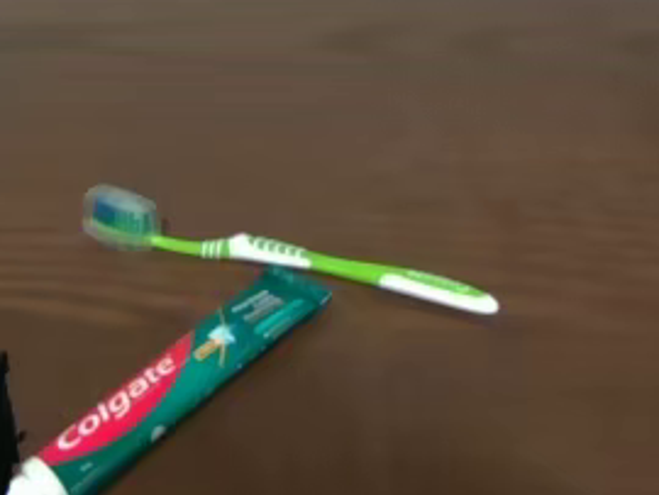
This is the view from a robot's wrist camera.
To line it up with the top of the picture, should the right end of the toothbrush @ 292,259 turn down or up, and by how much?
Turn it 11° up.
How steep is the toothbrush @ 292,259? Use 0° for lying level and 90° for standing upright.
1°.
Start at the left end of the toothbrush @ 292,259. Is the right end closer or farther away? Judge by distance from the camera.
Closer.
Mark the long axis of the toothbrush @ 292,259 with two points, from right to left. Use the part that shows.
498,298 and 80,218
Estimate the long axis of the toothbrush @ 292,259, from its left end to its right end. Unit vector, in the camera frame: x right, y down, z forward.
(0.96, 0.18, -0.23)
